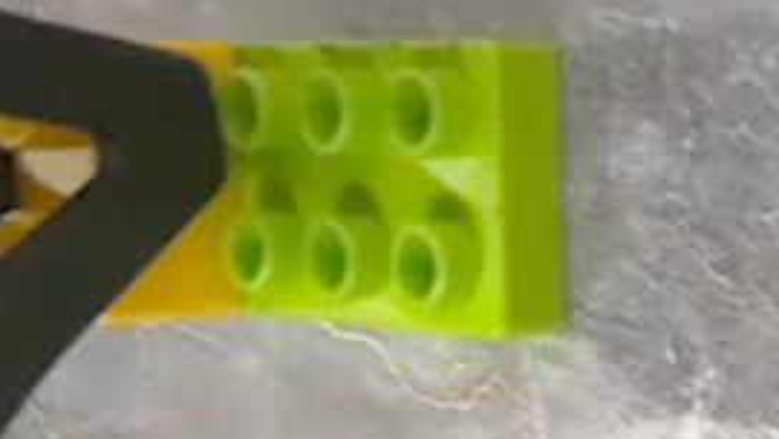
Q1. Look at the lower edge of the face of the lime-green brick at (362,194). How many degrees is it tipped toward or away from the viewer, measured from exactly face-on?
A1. 8 deg away from the viewer

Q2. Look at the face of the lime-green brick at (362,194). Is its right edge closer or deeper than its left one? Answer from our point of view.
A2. closer

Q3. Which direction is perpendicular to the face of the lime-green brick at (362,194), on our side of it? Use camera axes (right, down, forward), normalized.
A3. (-0.74, 0.10, -0.67)

